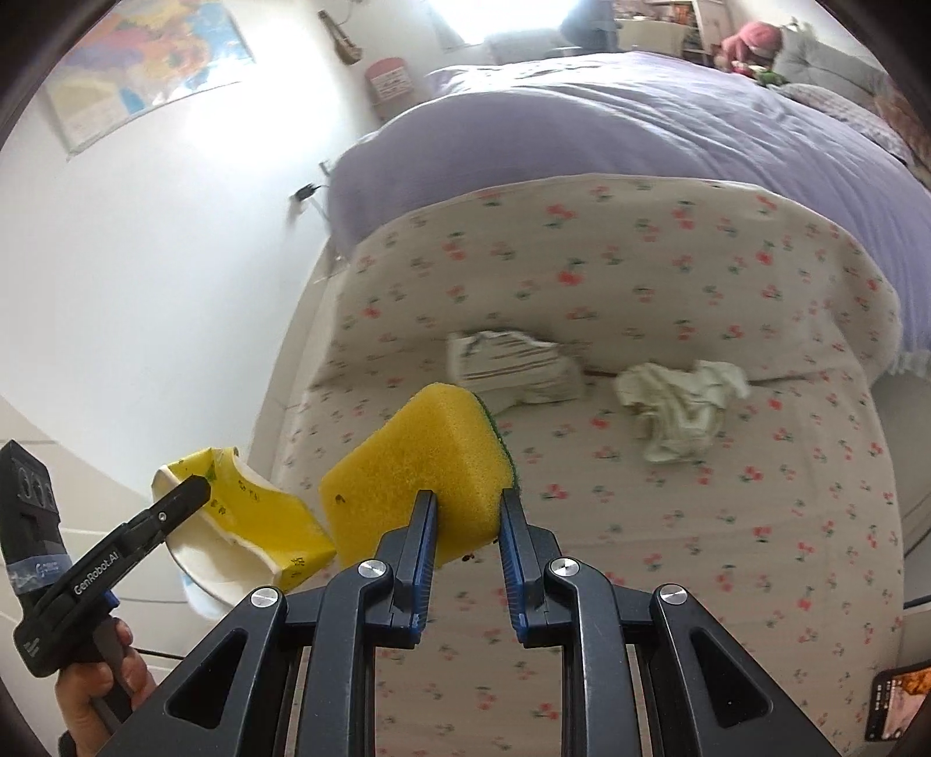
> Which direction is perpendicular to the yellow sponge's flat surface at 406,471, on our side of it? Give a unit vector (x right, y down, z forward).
[-0.55, -0.18, -0.82]
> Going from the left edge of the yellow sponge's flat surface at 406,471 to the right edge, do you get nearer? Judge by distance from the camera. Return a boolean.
true
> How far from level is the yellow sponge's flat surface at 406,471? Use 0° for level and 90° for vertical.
26°
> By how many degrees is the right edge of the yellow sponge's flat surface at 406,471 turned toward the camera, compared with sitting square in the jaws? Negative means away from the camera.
33
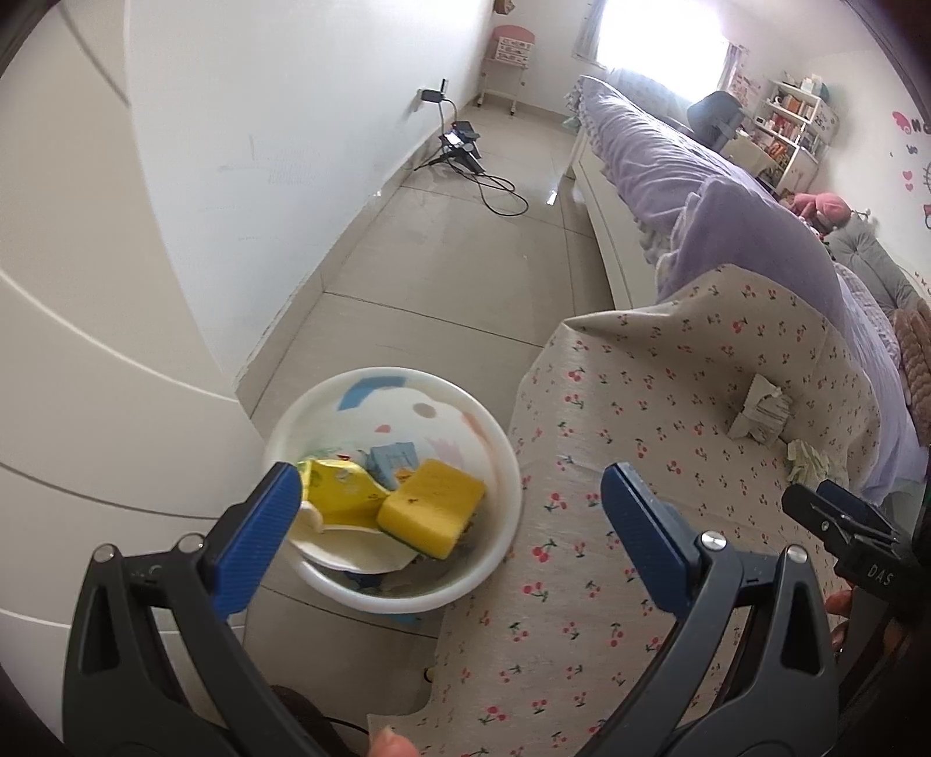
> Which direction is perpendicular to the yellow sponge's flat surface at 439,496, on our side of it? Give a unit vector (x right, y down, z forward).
[0.29, -0.88, -0.38]
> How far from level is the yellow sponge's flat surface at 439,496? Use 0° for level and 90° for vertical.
32°
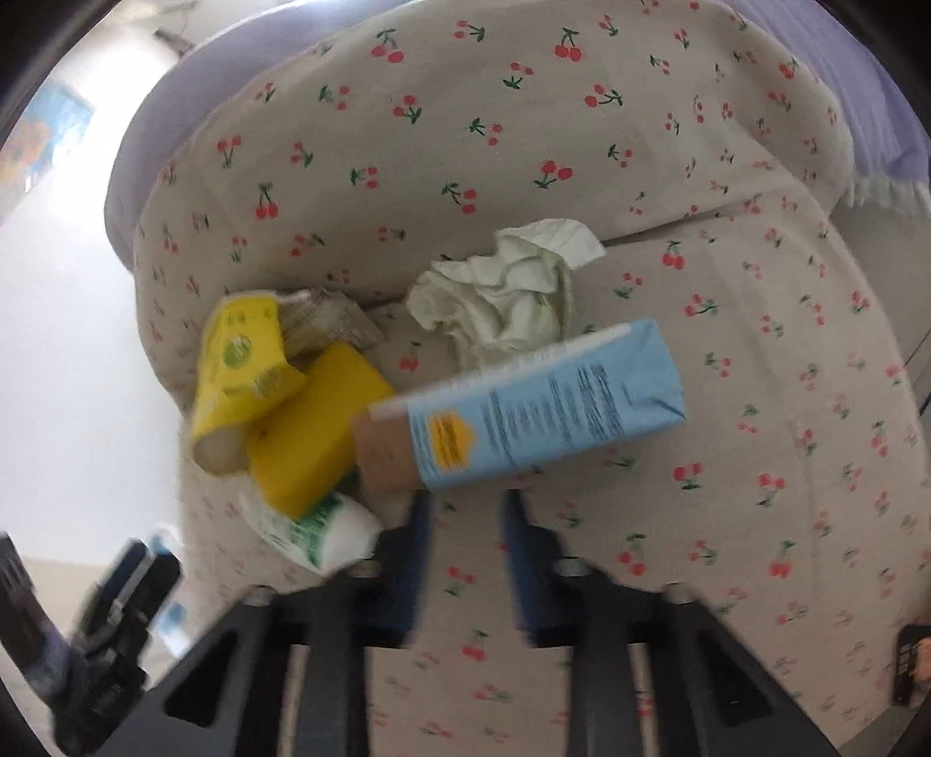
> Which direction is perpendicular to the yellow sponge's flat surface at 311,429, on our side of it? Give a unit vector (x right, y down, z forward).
[-0.27, -0.49, -0.83]
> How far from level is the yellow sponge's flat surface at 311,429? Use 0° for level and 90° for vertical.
13°
